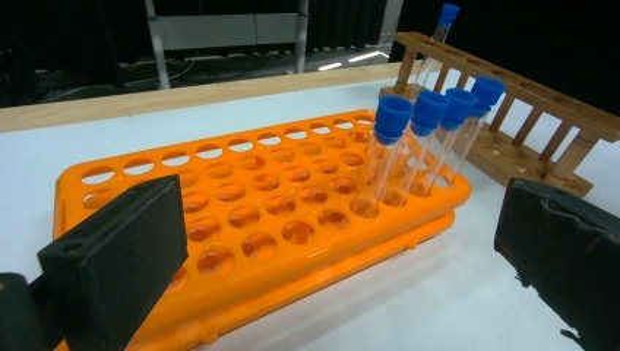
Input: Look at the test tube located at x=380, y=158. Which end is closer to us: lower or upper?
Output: Upper.
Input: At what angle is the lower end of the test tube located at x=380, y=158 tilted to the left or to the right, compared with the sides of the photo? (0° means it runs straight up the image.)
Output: Left by 16°.
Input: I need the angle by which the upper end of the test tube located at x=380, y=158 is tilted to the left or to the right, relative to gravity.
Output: 0°.
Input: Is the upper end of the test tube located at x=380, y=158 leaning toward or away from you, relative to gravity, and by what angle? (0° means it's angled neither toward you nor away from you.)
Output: Toward by 7°.
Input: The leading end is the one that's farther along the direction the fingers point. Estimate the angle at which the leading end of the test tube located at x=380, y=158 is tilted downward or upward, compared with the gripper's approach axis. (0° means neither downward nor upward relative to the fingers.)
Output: Down by 62°.
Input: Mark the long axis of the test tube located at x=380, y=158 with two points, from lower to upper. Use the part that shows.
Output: x=363, y=217 and x=398, y=96
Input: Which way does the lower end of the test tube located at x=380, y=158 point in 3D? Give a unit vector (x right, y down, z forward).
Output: x=-0.06, y=0.70, z=0.71
